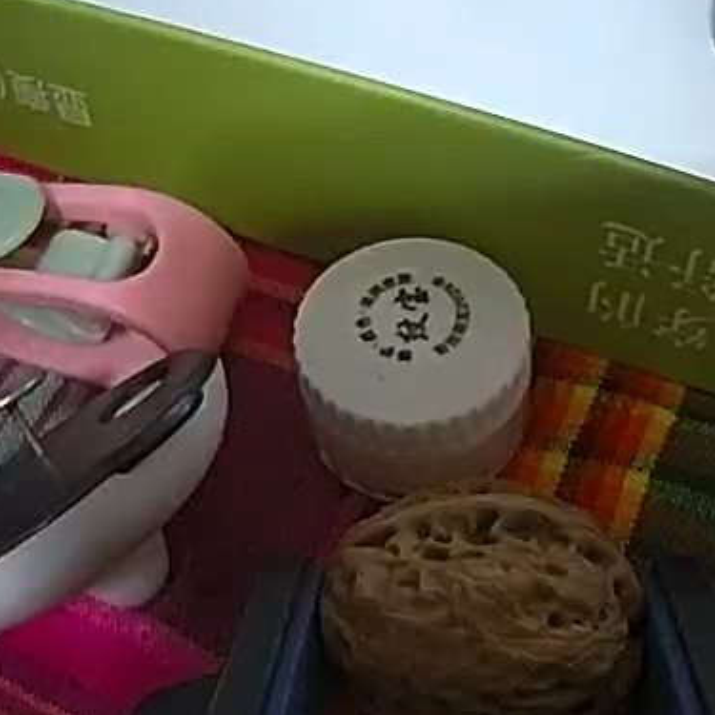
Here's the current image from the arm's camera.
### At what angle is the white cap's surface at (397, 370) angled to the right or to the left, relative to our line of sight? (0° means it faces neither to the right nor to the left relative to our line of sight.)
To the left by 6 degrees

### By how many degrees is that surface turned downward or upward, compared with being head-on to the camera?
Upward by 34 degrees

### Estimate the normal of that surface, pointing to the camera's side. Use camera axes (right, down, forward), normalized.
(-0.11, -0.56, -0.82)

